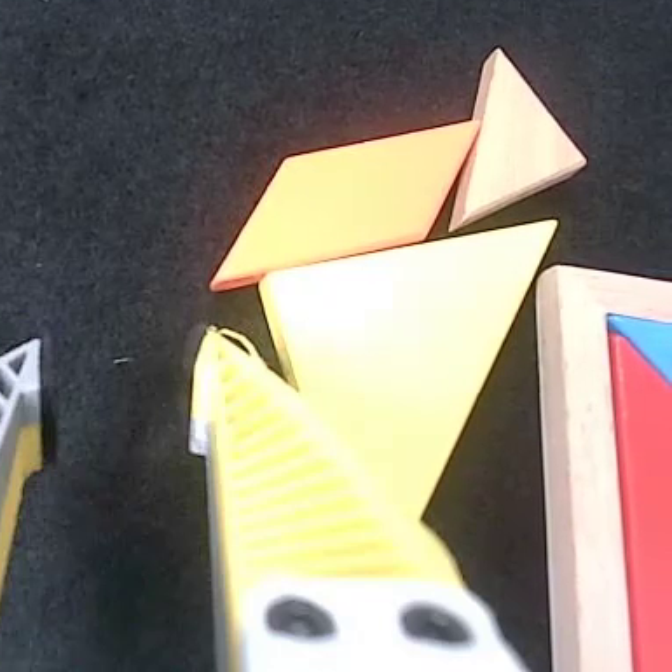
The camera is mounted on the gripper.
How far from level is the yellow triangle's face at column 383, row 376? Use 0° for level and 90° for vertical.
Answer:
1 degree
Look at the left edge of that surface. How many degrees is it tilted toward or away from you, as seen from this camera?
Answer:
toward by 22 degrees
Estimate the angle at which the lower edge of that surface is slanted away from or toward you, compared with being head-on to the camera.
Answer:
toward by 12 degrees
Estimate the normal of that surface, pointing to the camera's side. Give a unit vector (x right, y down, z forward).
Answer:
[0.32, -0.24, -0.92]
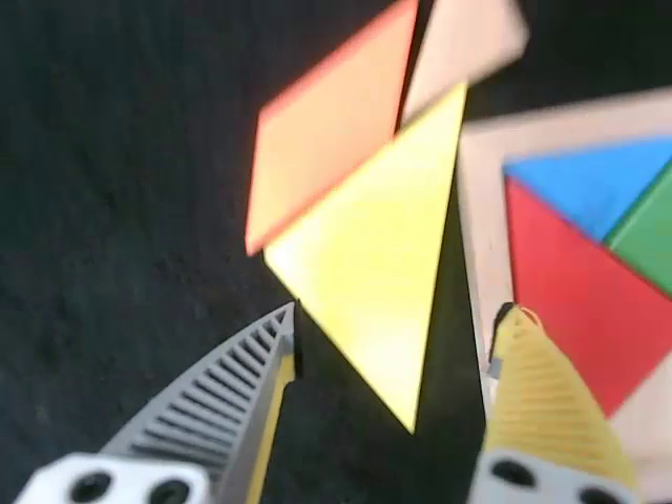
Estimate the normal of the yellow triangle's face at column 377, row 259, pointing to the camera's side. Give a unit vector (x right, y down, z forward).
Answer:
[-0.01, 0.20, -0.98]
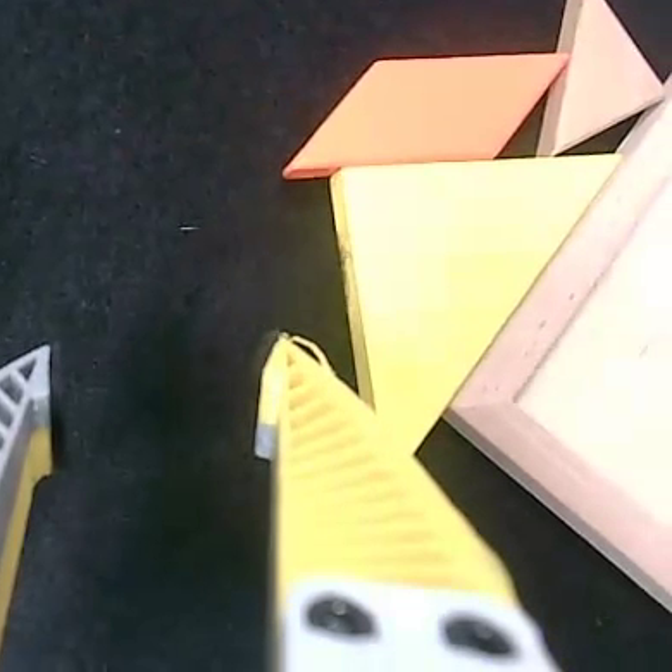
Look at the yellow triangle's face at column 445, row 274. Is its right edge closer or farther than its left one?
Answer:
farther
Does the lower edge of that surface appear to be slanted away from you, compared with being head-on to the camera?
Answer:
no
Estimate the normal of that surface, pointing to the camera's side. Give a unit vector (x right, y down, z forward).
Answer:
[0.35, -0.08, -0.93]
